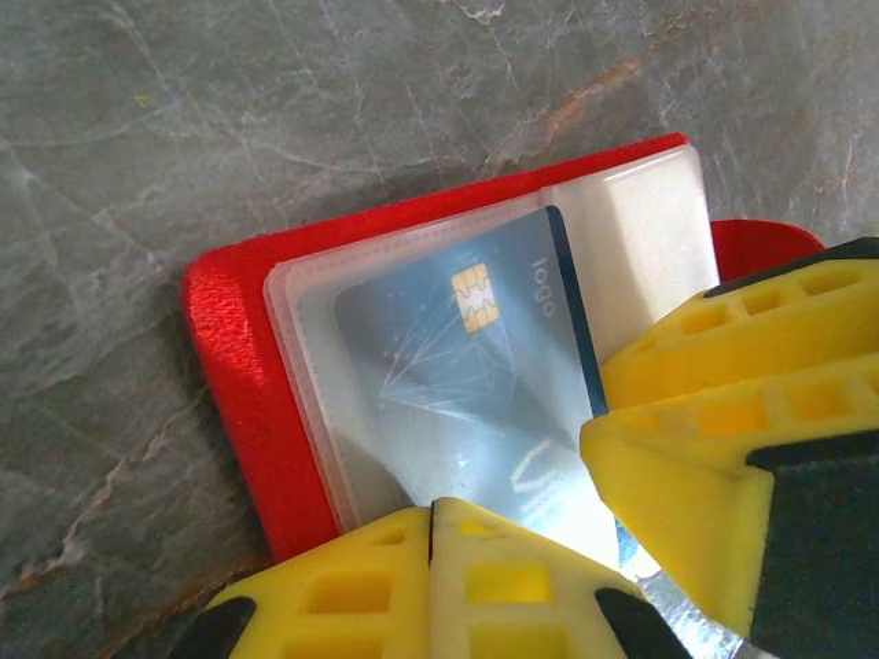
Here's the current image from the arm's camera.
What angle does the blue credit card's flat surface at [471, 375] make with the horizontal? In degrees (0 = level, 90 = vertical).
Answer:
5 degrees
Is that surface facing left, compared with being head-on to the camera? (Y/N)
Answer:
N
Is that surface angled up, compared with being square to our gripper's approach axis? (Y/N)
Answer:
Y
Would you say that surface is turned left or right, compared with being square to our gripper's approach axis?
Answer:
right
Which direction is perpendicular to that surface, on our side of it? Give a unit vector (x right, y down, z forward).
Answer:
(0.58, 0.02, -0.82)
